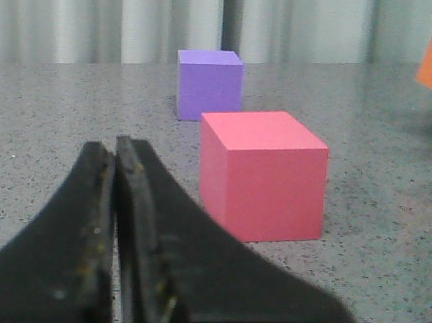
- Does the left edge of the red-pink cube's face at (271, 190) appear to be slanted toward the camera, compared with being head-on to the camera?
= yes
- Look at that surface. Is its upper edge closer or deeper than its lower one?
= closer
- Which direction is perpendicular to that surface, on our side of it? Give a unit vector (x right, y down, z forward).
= [0.23, 0.44, -0.87]
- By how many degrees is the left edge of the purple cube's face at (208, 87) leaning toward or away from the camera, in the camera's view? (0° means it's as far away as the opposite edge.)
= 7° toward the camera
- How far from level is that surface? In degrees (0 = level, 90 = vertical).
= 90°
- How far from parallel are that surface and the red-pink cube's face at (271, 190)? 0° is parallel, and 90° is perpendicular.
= 7°
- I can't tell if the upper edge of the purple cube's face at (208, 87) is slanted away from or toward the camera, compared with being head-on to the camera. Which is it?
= toward the camera
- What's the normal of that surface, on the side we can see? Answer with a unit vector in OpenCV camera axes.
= [0.12, 0.44, -0.89]
